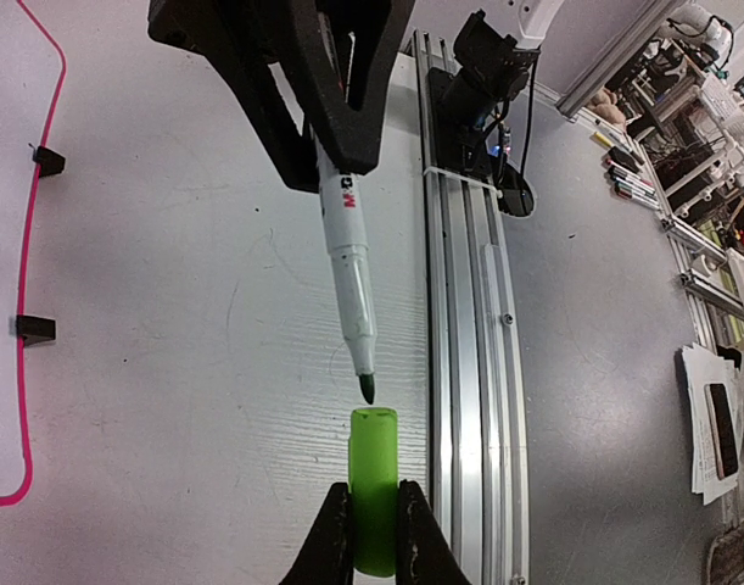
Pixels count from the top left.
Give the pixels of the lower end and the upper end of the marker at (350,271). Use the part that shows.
(370,404) and (331,138)
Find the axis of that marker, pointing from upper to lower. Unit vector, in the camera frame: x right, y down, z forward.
[0.15, 0.98, -0.10]
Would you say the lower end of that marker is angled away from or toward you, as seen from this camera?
Toward me.
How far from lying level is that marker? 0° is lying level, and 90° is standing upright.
16 deg.
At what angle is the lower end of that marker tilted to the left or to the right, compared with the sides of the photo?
To the right by 8 deg.
